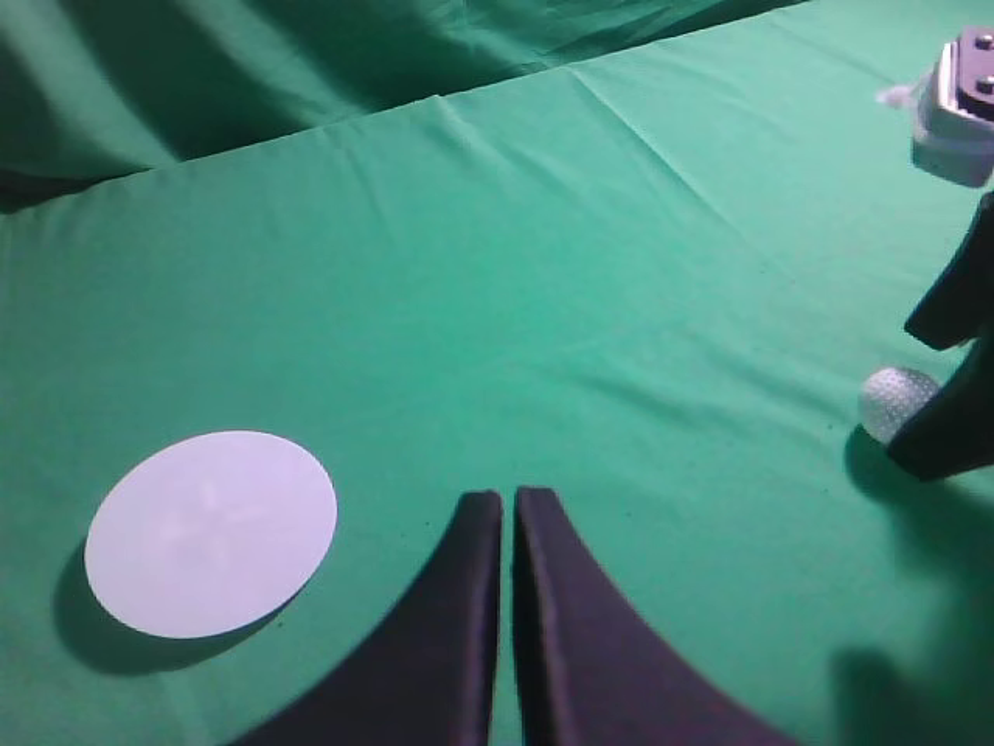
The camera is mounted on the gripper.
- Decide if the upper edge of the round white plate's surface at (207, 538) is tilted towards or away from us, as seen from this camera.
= away
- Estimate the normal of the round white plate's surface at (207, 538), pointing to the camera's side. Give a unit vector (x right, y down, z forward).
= x=0.01, y=-0.69, z=-0.73
